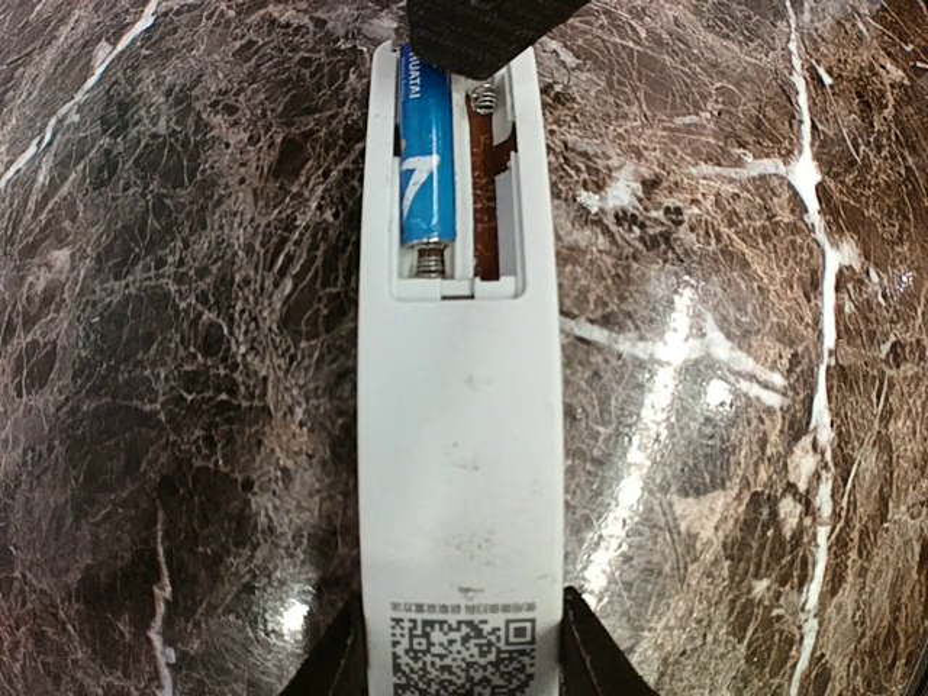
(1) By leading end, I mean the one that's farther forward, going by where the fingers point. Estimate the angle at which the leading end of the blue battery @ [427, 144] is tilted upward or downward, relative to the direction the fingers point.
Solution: upward by 64°
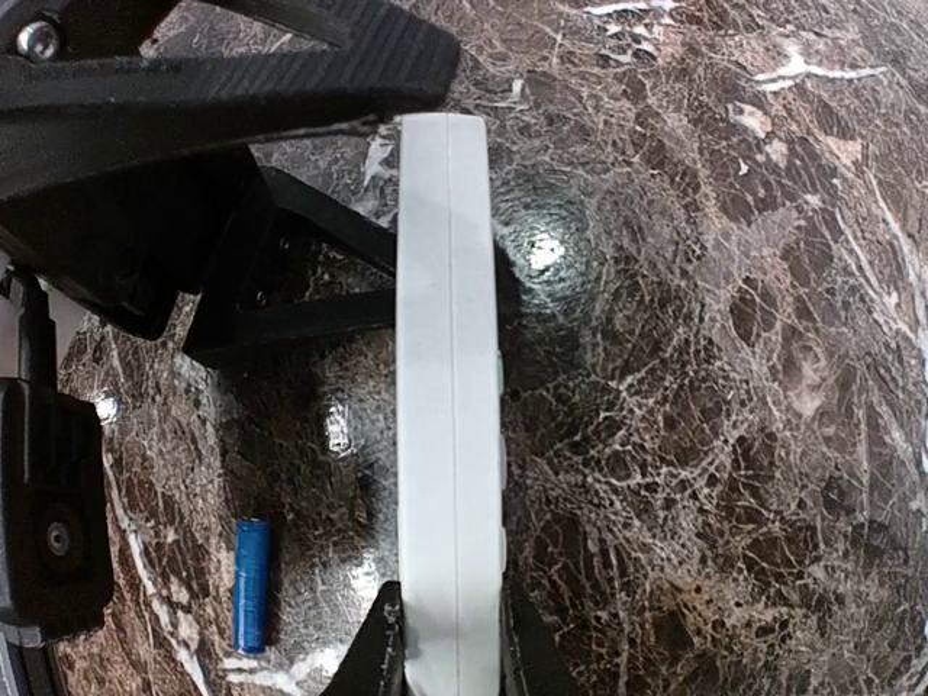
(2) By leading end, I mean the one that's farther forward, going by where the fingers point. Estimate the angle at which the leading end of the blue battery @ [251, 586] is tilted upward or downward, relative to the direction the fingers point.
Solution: upward by 51°
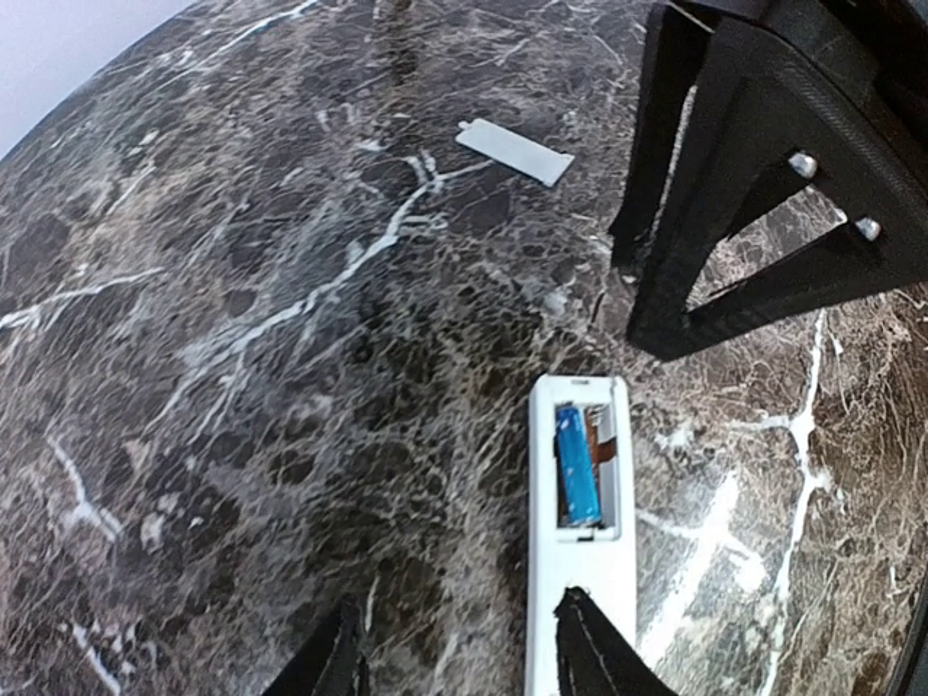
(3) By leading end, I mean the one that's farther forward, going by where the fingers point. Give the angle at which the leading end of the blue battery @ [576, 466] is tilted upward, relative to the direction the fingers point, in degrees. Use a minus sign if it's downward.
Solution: 37
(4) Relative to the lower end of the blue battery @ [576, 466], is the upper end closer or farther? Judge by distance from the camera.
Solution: farther
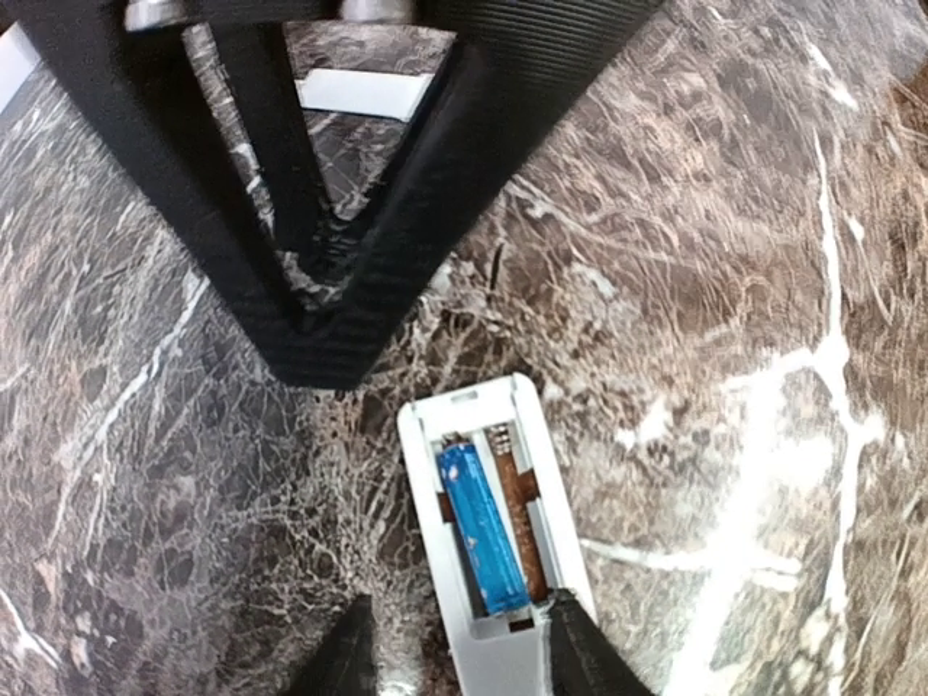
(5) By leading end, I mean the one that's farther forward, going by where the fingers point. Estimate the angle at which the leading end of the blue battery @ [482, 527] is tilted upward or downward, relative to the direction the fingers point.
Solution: upward by 41°
